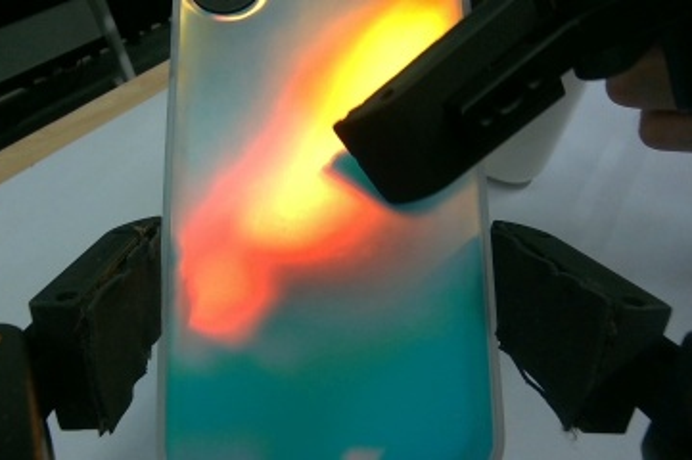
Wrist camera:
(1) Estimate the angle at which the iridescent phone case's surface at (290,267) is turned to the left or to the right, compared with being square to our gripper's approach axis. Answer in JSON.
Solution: {"direction": "right", "degrees": 3}
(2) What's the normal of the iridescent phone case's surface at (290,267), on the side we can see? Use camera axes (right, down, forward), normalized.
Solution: (0.19, -0.18, -0.97)
